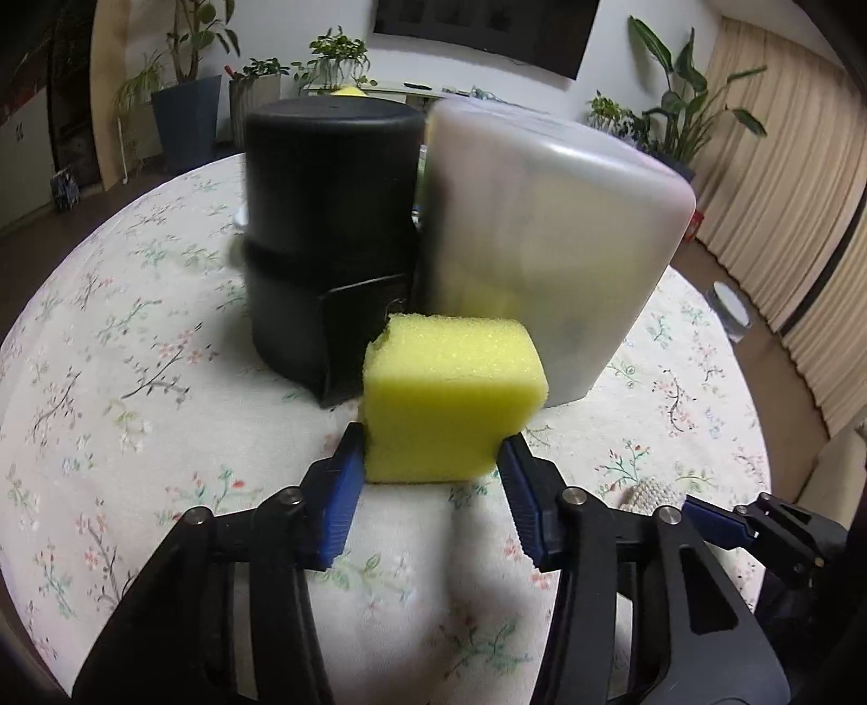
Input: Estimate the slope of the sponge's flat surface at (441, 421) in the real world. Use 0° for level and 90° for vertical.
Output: 79°
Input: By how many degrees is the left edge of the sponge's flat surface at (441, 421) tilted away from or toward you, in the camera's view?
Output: 7° toward
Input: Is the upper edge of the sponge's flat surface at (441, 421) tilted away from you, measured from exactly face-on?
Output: No
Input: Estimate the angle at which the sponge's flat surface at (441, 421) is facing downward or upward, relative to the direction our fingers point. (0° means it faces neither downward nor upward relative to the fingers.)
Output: 24° down
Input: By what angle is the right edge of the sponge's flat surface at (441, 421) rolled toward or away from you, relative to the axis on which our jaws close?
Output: 3° away
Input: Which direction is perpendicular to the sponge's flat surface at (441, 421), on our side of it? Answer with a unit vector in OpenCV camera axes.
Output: (0.06, 0.65, -0.76)
